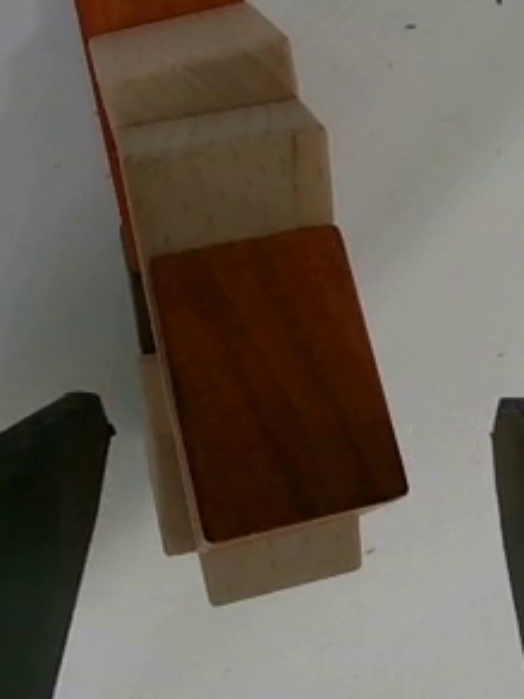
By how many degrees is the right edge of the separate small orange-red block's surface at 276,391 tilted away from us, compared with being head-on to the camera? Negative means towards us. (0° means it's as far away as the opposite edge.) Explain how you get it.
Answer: Normal (right, down, forward): (0.06, -0.24, -0.97)
Result: 5
